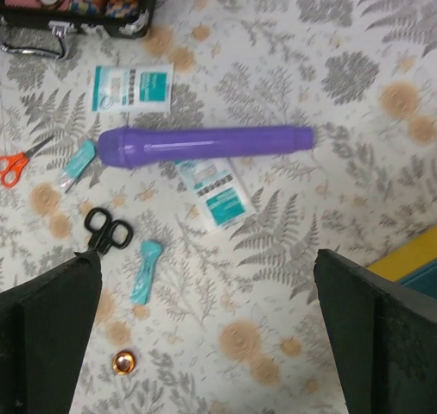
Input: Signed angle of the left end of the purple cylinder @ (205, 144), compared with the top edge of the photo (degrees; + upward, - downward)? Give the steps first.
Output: Ends: left (97, 150); right (313, 138)
Result: -3
